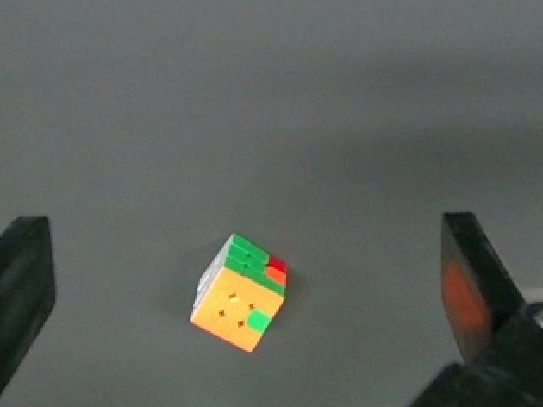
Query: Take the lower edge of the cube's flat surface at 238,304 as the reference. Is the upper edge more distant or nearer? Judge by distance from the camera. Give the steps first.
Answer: Normal (right, down, forward): [0.06, 0.36, -0.93]
Result: Nearer.
